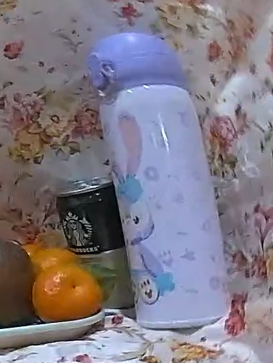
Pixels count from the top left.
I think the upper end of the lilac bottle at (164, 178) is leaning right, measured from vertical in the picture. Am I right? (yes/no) No
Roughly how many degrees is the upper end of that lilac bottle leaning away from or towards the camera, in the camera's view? 9 deg away
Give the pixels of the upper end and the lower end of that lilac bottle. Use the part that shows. (129, 32) and (185, 329)
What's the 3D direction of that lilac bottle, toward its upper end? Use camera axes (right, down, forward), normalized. [-0.15, -0.98, 0.15]
